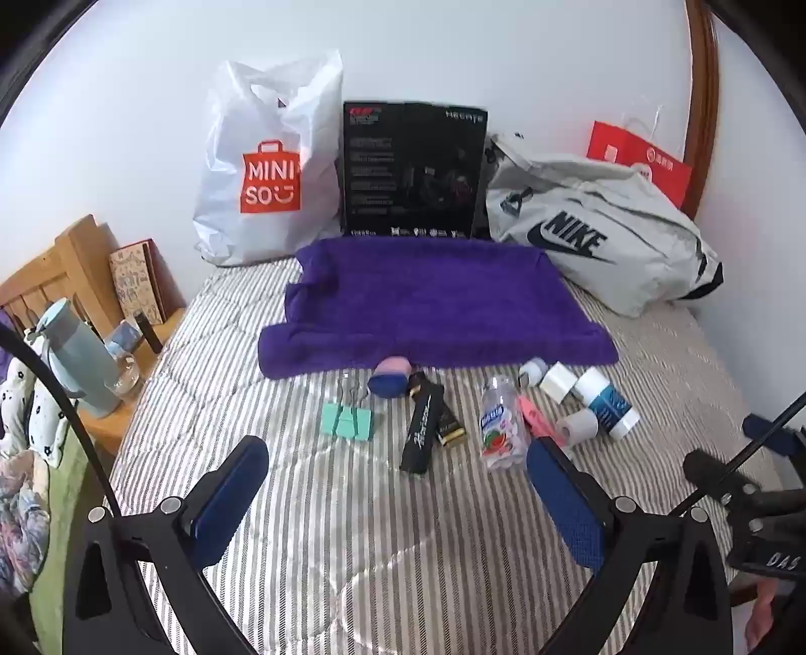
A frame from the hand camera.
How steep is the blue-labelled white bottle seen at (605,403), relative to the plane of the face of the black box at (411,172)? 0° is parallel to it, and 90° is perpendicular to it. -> 67°
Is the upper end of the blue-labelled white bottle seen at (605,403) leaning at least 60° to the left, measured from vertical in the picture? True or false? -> false
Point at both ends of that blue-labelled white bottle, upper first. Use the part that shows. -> (581,375) and (628,431)
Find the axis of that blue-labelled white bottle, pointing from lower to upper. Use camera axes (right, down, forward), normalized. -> x=-0.44, y=-0.62, z=0.65
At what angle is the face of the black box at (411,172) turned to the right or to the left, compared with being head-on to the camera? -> right by 5°
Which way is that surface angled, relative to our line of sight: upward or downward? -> down
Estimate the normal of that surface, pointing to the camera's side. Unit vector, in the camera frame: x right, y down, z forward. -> x=0.06, y=0.66, z=-0.75
